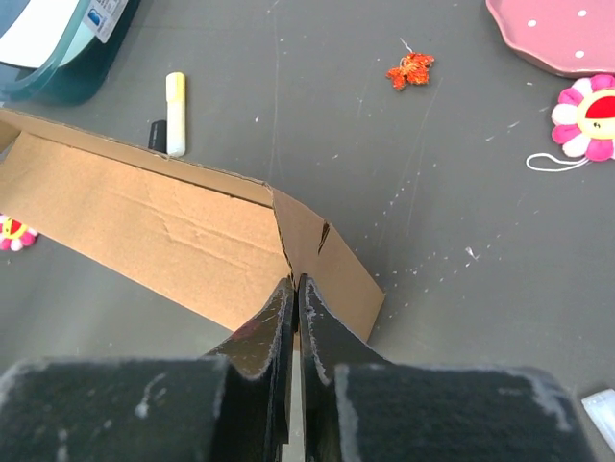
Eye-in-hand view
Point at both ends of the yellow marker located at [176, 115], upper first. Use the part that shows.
[175, 72] and [177, 156]
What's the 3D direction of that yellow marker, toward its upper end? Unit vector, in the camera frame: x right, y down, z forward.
(-0.11, -0.96, 0.26)
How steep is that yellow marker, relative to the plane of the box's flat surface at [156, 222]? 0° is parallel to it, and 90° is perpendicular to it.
9°.
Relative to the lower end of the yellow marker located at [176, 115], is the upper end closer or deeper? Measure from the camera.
Deeper.
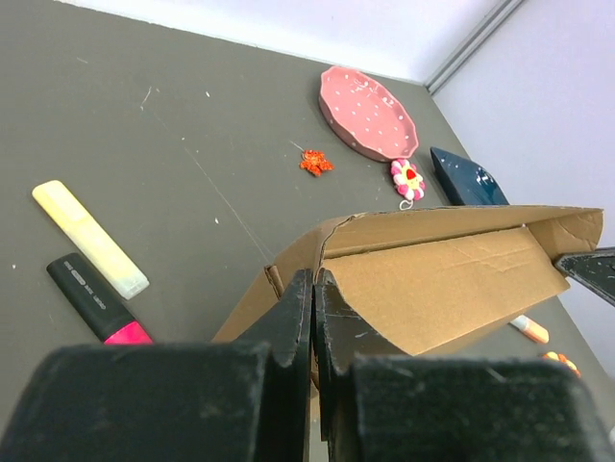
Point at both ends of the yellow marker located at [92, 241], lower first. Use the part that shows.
[138, 293] and [42, 183]
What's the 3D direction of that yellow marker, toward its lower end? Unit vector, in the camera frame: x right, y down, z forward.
(0.66, 0.75, 0.01)
